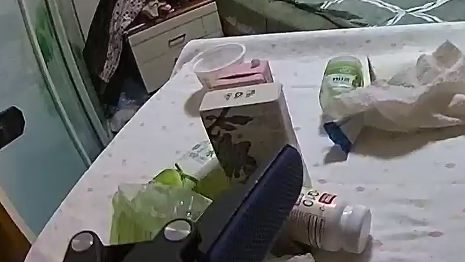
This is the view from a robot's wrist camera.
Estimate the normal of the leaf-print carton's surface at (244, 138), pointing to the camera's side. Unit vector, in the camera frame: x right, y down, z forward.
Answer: [-0.19, 0.58, -0.79]
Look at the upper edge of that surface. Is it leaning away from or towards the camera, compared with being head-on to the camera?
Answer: towards
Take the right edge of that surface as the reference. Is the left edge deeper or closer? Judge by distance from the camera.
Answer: deeper
